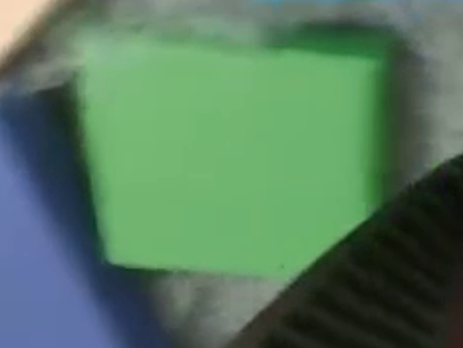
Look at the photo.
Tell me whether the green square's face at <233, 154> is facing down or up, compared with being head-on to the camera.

down

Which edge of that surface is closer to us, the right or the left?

the right edge

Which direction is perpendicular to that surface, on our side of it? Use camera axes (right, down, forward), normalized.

x=-0.37, y=0.58, z=-0.73

